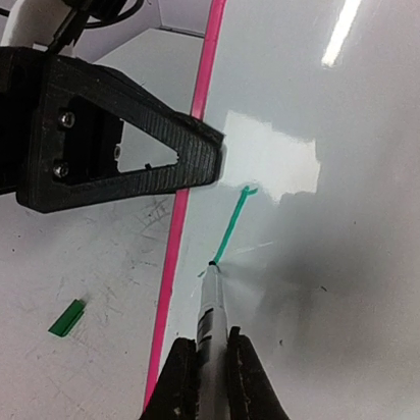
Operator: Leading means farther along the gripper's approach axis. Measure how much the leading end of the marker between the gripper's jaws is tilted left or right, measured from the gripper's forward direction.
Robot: right by 1 deg
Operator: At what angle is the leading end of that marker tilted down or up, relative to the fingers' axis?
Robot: down by 15 deg
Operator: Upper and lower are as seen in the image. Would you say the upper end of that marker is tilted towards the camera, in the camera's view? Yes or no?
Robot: no
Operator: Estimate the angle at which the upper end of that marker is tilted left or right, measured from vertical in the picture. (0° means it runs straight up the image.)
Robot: 0 deg
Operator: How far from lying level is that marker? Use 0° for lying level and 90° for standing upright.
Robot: 36 deg
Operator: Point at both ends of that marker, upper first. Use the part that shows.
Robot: [213, 261] and [211, 419]
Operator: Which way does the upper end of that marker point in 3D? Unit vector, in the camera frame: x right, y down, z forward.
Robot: (0.01, -0.29, 0.96)
